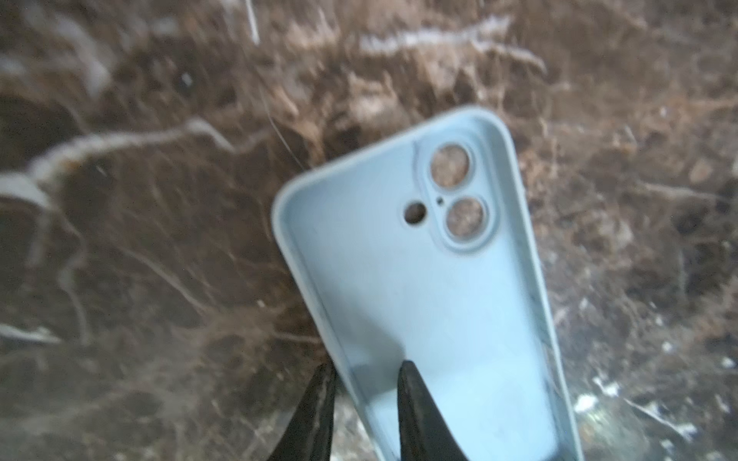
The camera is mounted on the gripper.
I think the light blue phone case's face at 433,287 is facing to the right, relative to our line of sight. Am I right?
Yes.
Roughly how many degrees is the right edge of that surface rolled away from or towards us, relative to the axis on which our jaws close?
3 deg away.
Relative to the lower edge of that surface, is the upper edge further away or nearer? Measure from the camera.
Nearer.
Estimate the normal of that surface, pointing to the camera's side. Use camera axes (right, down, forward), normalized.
[0.08, 0.18, -0.98]
